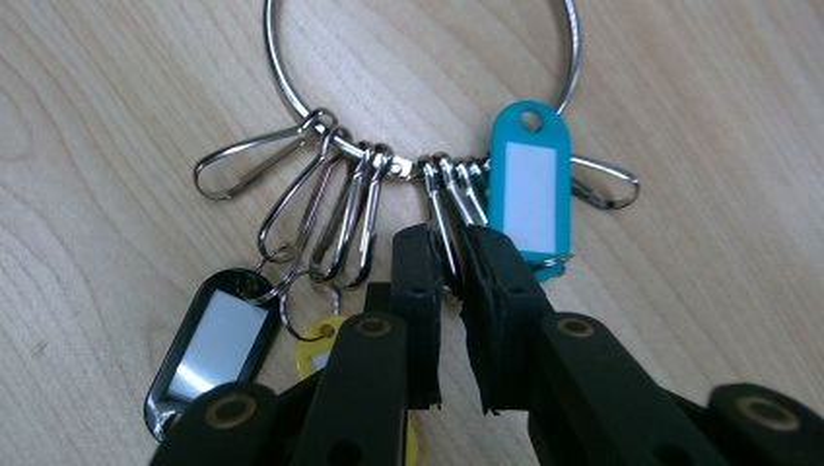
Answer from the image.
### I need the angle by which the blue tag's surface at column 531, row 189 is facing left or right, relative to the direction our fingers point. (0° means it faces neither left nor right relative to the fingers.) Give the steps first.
Normal (right, down, forward): (0.10, -0.09, -0.99)
Fingers: (-0.01, -0.31, 0.95)
Result: Right by 6 degrees

